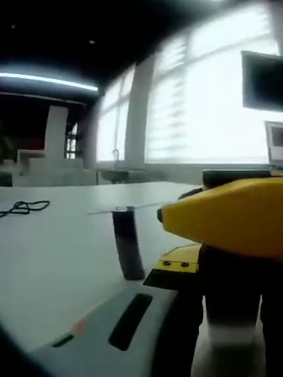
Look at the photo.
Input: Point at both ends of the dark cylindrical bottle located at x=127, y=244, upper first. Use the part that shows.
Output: x=123, y=207 and x=134, y=280
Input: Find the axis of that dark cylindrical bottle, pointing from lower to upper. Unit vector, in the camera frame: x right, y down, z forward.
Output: [0.00, -1.00, -0.09]
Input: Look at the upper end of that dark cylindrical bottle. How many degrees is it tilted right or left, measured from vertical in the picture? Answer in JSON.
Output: {"direction": "left", "degrees": 8}
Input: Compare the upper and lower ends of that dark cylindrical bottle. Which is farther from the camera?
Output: lower
